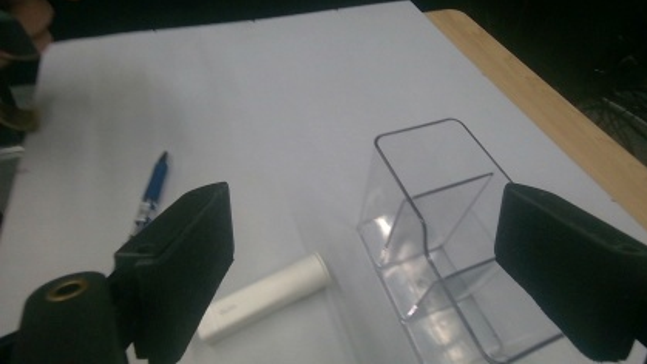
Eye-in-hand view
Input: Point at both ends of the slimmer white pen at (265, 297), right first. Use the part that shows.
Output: (325, 267) and (197, 331)
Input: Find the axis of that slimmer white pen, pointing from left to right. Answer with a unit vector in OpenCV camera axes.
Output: (0.88, -0.36, 0.29)
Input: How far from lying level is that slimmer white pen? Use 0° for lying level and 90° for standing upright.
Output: 1 deg.
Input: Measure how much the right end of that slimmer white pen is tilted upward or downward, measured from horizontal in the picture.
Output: 26 deg up.
